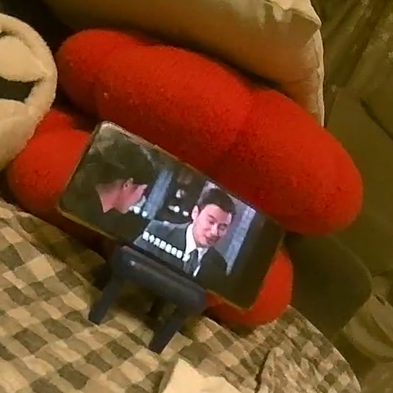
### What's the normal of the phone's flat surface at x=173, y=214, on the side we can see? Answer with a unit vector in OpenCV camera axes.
x=0.39, y=-0.17, z=-0.91

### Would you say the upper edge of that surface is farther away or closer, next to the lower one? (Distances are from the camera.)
farther away

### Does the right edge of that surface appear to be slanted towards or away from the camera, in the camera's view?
away

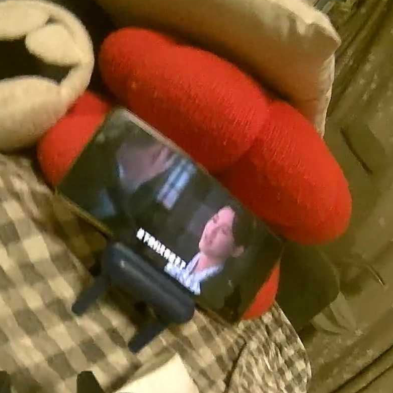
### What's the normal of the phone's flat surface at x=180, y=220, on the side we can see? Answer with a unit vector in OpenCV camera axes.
x=0.36, y=-0.05, z=-0.93

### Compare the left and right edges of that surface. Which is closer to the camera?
the left edge

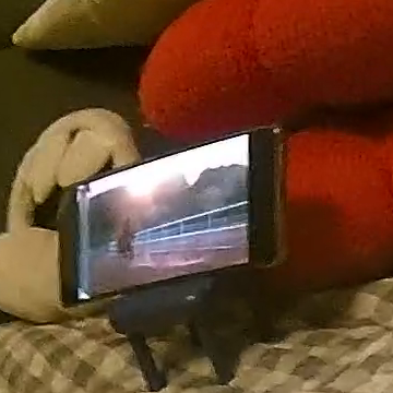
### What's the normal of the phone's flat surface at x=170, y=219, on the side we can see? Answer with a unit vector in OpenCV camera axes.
x=-0.62, y=-0.15, z=-0.77

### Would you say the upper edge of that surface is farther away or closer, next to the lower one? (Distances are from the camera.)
farther away

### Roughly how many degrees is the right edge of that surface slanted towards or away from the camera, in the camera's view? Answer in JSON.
{"direction": "towards", "degrees": 40}

